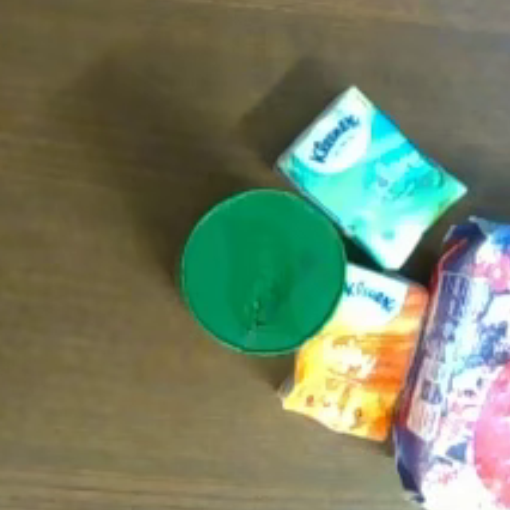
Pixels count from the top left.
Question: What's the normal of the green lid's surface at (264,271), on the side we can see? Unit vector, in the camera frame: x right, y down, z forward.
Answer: (0.15, 0.03, -0.99)

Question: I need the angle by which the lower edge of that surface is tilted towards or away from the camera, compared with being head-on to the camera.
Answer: away from the camera by 3°

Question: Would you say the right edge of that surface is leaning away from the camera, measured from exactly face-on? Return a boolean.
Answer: true

